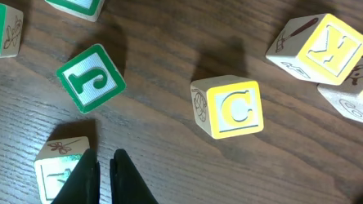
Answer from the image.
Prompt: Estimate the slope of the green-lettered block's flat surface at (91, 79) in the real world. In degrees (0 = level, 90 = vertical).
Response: 0°

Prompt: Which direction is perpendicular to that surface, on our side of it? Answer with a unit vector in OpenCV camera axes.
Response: (0.26, 0.19, -0.95)

